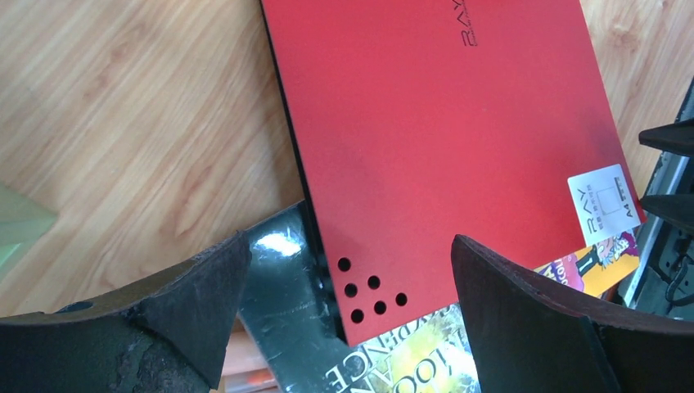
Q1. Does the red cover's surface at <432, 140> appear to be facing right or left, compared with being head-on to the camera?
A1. right

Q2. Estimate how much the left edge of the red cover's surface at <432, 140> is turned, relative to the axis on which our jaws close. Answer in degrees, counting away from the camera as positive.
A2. -20

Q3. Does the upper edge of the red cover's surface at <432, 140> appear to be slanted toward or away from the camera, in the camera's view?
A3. away

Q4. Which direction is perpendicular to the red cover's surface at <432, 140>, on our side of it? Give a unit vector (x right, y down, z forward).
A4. x=0.34, y=-0.17, z=-0.92

